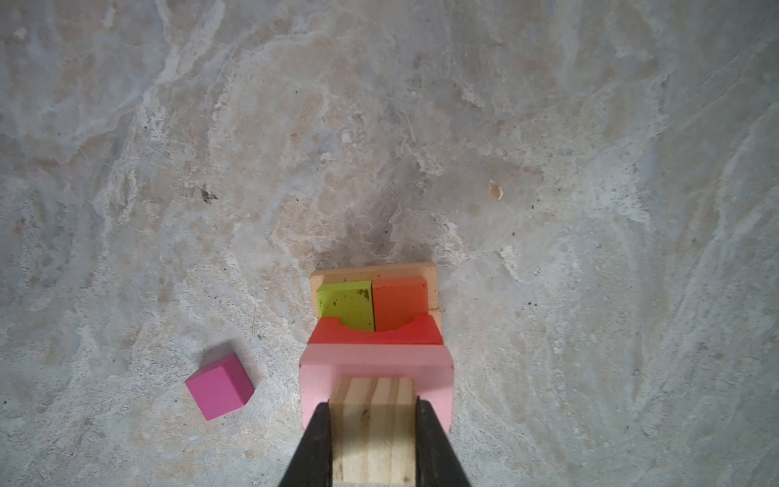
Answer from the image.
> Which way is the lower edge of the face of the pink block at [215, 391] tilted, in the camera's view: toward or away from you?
Away.
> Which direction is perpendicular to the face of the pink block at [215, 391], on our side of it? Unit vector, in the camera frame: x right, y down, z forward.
[0.01, 0.13, -0.99]
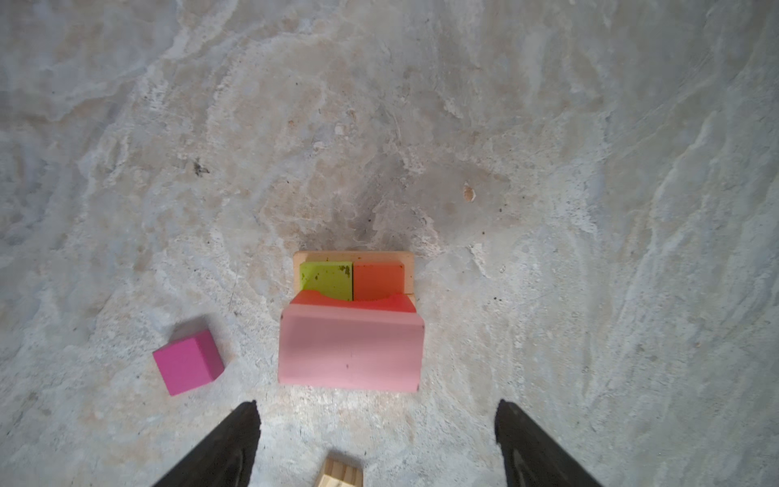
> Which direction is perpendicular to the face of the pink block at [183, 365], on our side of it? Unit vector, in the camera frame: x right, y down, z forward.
[0.08, 0.05, -1.00]
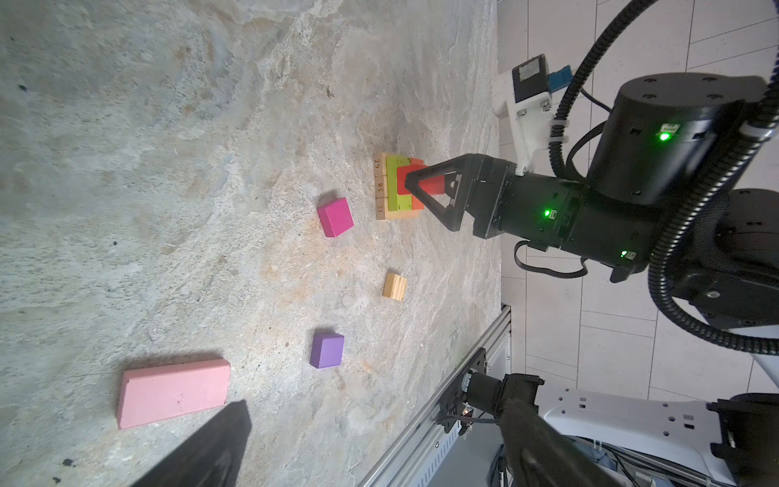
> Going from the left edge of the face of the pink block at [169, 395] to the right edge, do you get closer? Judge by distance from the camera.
No.
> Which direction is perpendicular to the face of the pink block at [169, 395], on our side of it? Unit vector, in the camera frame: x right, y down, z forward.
[0.78, 0.04, -0.63]
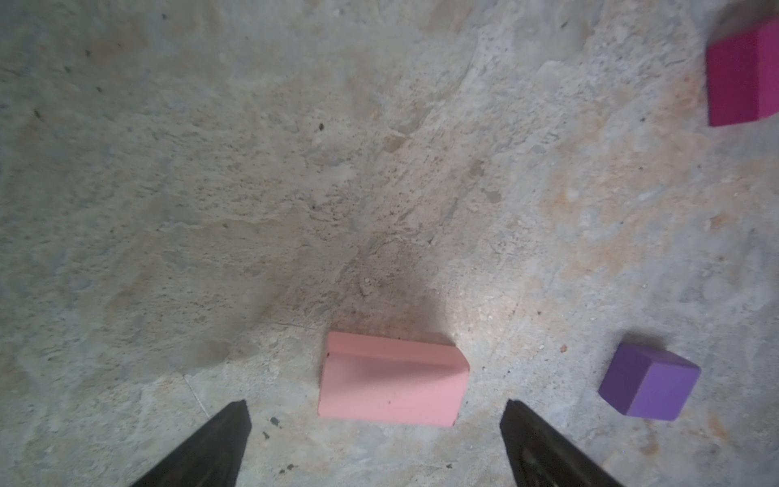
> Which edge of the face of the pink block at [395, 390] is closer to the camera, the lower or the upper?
Upper.
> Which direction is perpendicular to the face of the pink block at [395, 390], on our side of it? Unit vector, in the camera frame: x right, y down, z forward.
[0.15, 0.22, -0.97]
